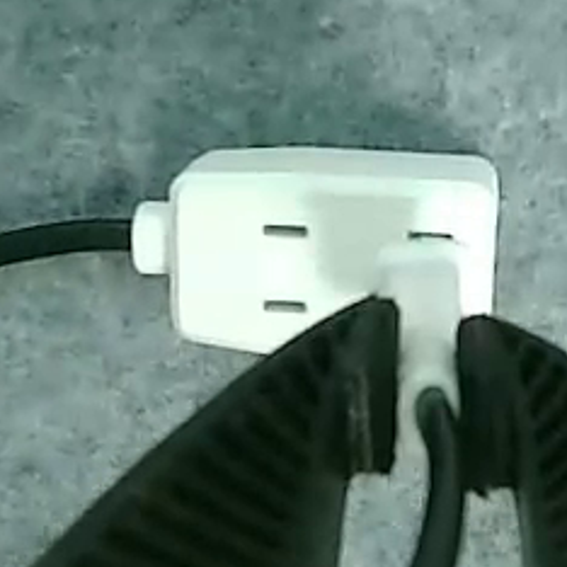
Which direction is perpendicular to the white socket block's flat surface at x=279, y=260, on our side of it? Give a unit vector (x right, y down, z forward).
[-0.25, 0.38, -0.89]
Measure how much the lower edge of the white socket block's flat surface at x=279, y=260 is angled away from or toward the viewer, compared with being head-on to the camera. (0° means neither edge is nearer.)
away from the viewer by 22 deg
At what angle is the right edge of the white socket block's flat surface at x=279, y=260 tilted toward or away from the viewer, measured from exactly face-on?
toward the viewer by 16 deg
